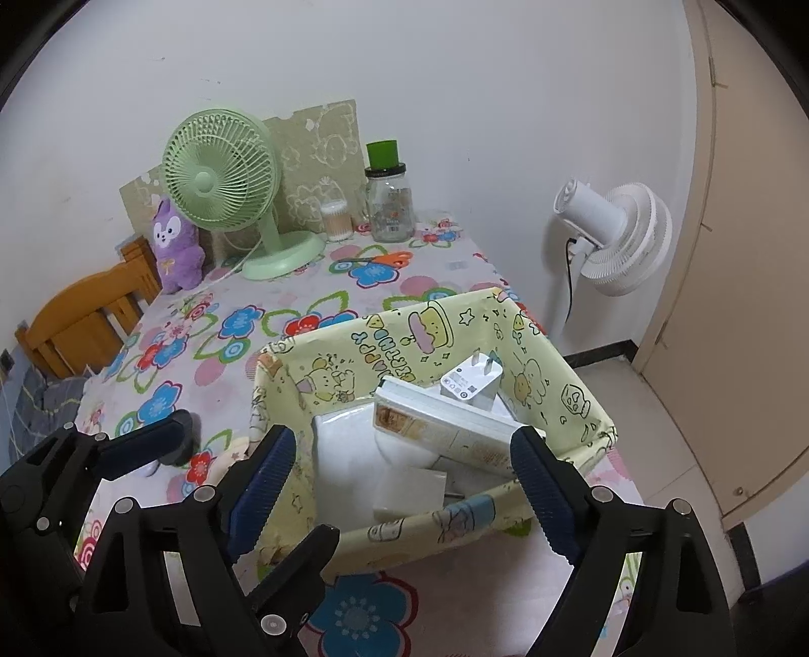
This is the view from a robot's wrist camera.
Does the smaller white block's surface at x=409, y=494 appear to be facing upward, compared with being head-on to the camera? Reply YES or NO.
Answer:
YES
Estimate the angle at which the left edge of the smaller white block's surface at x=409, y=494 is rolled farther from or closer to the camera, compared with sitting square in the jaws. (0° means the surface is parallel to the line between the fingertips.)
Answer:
0 deg.
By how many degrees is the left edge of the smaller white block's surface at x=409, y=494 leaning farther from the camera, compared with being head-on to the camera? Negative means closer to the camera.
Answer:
-1
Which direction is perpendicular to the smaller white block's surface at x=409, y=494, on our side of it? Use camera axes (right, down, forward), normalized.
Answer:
x=0.01, y=-0.81, z=-0.58
